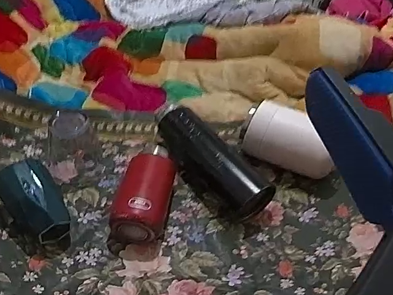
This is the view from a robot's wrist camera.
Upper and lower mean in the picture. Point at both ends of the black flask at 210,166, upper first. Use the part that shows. 165,113 and 255,217
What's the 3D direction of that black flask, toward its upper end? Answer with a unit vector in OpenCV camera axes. x=-0.55, y=-0.67, z=0.51
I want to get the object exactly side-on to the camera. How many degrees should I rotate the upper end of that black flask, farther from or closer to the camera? Turn it closer to the camera by 28°.
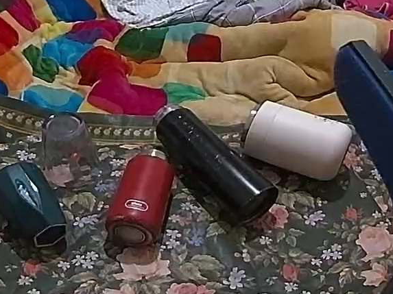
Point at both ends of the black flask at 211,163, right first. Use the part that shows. 267,211 and 157,112
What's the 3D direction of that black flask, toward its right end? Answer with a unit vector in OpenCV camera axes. x=0.57, y=0.56, z=-0.59
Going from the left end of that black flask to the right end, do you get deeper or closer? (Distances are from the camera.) Closer.
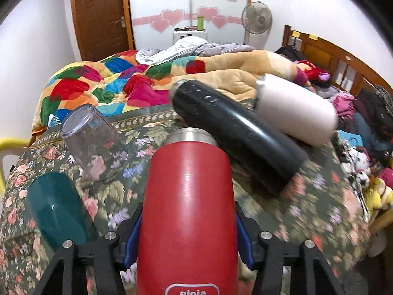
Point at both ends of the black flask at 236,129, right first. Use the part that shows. 293,179 and 174,87
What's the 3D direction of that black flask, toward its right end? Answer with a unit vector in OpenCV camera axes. x=0.63, y=0.60, z=-0.49
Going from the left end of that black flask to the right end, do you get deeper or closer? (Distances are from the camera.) Closer.
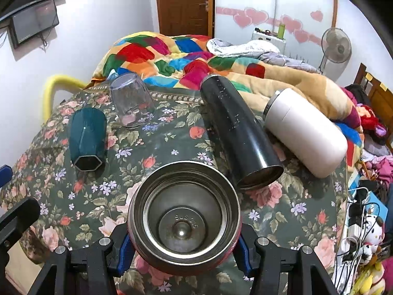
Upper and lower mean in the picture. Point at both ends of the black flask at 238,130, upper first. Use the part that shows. 207,76 and 264,187
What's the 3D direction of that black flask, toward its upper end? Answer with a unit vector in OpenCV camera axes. x=-0.21, y=-0.77, z=0.60
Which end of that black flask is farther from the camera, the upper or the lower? Upper.
